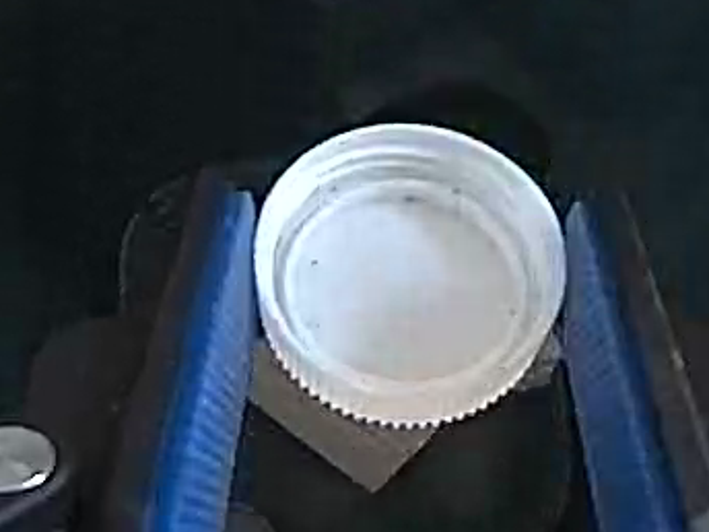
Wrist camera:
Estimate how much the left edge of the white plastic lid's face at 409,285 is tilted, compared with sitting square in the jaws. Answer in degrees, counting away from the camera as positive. 1
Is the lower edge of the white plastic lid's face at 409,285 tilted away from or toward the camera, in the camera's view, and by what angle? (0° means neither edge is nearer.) 5 degrees toward.
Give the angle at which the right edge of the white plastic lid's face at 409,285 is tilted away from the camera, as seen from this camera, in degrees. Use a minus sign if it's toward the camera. 0
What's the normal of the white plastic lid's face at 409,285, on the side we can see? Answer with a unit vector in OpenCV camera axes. x=-0.04, y=-0.10, z=-0.99
